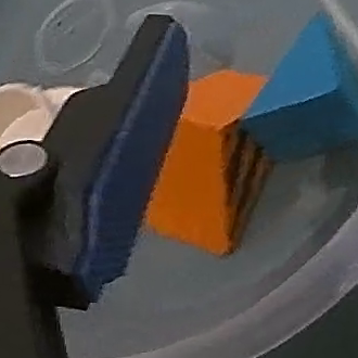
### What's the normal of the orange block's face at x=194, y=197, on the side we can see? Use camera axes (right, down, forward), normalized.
(-0.59, 0.34, -0.73)

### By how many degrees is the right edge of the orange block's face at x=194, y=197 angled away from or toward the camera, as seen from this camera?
38° toward

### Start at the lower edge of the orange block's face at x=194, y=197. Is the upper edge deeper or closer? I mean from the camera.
closer

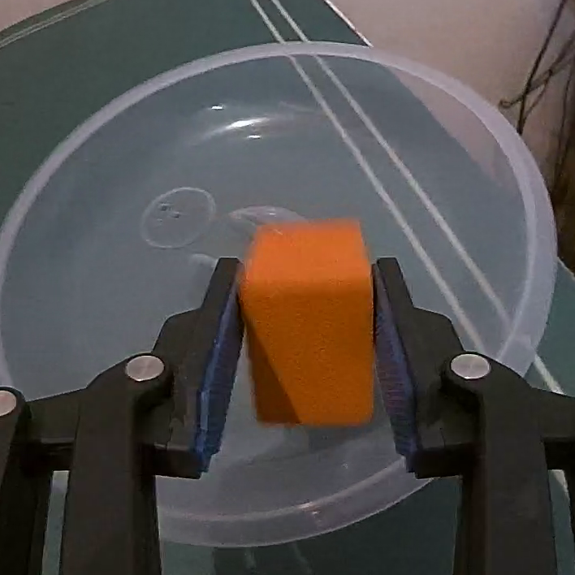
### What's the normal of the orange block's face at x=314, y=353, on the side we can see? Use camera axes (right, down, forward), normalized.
(-0.05, 0.51, -0.86)

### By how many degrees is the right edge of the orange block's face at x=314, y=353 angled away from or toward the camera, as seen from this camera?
0°

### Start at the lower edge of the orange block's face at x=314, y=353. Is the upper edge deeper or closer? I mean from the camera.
closer

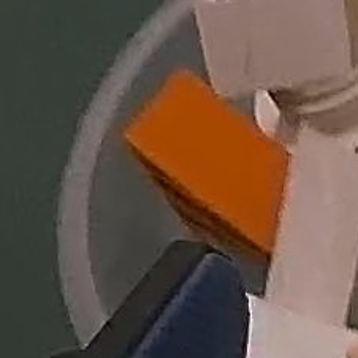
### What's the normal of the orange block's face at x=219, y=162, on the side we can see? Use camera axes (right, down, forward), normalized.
(0.11, -0.24, -0.97)

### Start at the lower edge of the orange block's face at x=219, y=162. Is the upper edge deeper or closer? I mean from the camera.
deeper

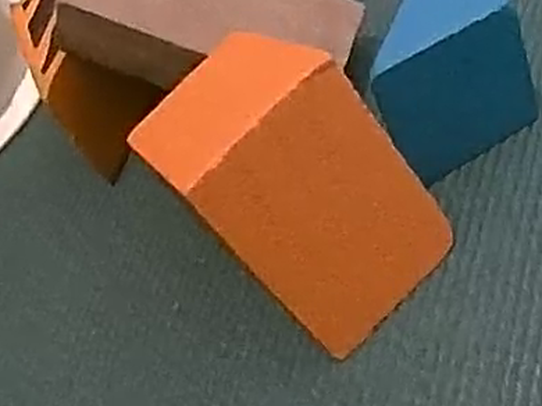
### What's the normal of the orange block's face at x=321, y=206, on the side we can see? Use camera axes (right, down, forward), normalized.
(0.36, 0.26, -0.90)

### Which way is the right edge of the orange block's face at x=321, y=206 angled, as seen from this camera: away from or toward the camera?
away

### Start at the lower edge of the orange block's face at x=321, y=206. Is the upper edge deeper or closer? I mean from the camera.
closer

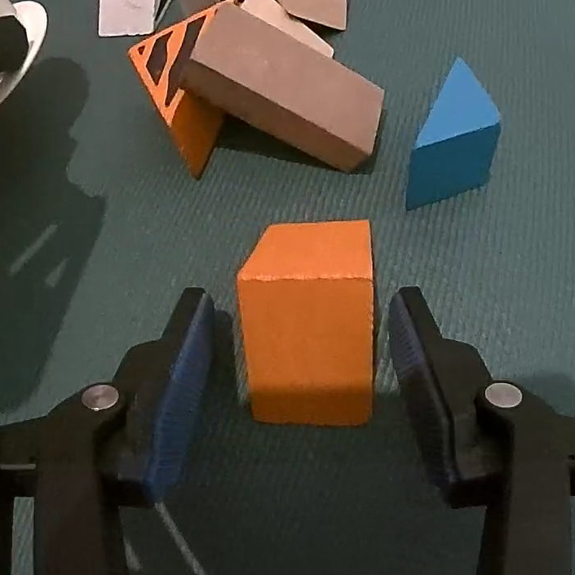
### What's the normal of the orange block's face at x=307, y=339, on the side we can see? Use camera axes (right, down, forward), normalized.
(-0.17, 0.35, -0.92)

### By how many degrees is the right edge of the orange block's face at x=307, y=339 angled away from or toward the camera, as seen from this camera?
8° toward

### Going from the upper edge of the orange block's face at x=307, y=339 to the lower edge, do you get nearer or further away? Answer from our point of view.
further away

